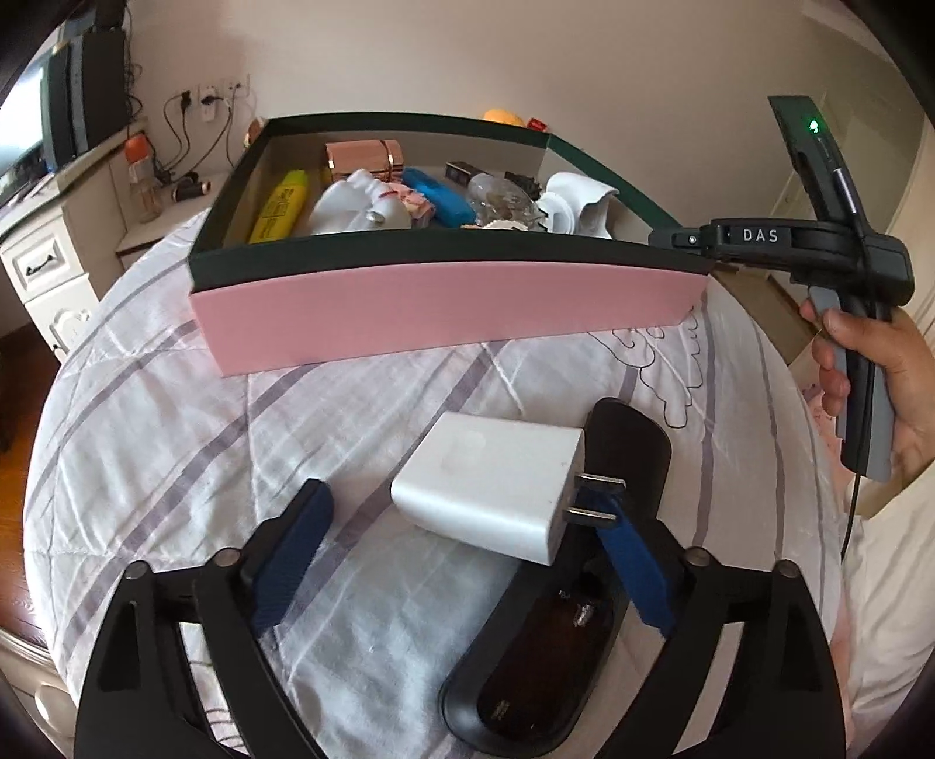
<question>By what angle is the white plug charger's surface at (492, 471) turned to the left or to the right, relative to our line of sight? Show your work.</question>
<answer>Normal (right, down, forward): x=-0.21, y=-0.76, z=-0.61
Result: To the left by 11 deg</answer>
